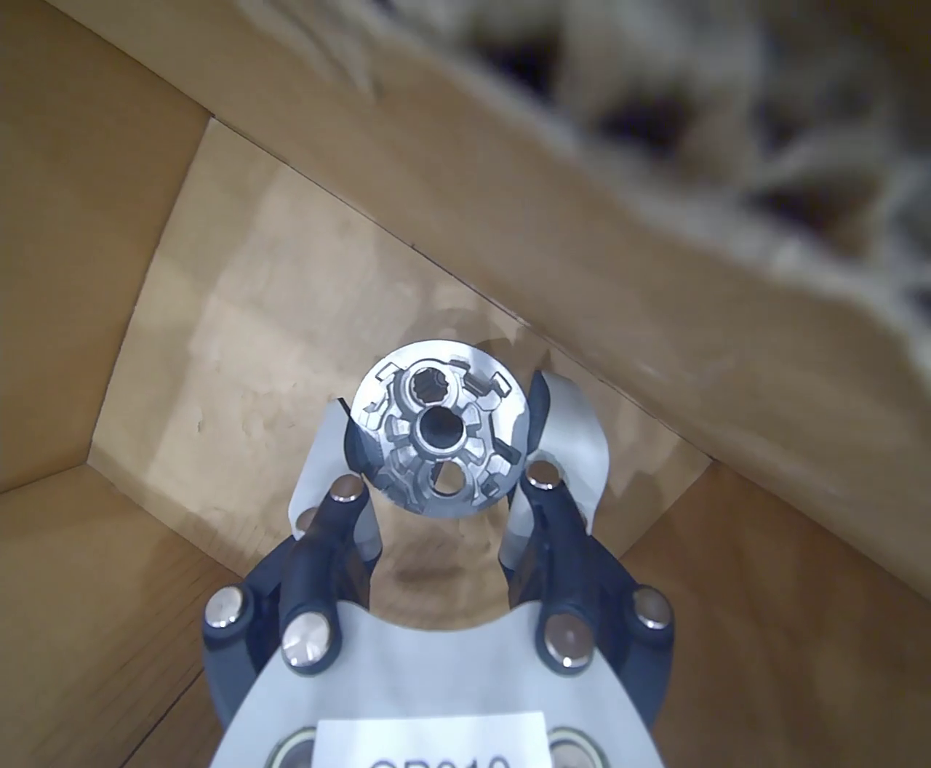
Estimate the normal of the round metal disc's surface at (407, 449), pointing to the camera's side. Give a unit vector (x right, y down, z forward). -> (-0.06, 0.06, -1.00)
